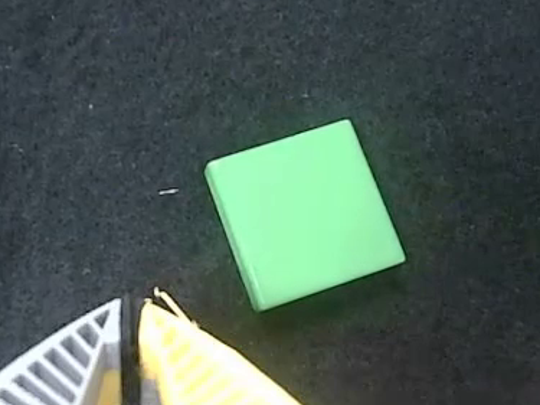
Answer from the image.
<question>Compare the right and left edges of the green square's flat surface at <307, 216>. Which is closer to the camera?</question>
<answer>Left</answer>
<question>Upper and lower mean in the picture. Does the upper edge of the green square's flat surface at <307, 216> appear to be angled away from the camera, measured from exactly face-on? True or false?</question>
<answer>True</answer>
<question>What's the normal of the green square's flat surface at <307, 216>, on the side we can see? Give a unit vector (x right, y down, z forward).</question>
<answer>x=0.19, y=-0.18, z=-0.96</answer>
